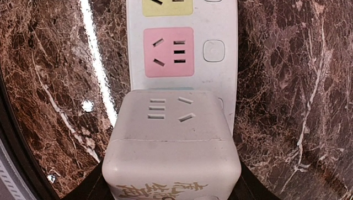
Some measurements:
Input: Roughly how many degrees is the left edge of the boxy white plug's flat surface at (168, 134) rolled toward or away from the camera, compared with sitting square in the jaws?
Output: toward by 2°
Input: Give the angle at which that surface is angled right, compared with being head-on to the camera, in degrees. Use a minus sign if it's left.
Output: 1
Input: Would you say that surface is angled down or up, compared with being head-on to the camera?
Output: up
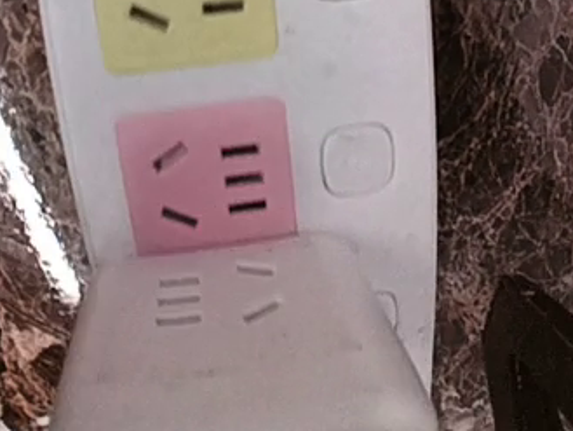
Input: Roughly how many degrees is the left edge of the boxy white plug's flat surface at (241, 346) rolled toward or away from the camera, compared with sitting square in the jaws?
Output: away by 6°
